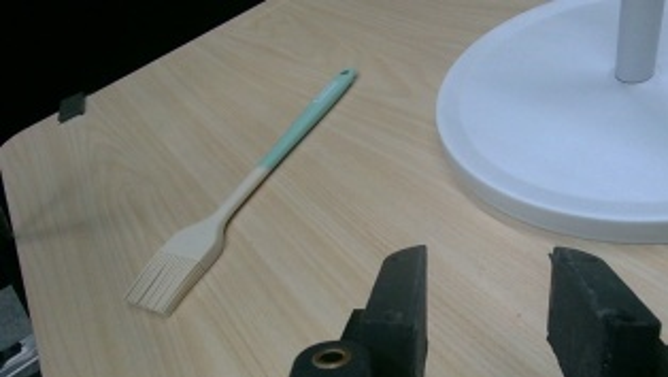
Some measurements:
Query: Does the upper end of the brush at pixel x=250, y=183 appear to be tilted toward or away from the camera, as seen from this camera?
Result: away
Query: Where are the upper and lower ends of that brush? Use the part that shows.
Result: x=351, y=68 and x=141, y=309
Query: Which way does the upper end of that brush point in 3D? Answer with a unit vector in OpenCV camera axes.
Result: (0.50, -0.69, 0.51)
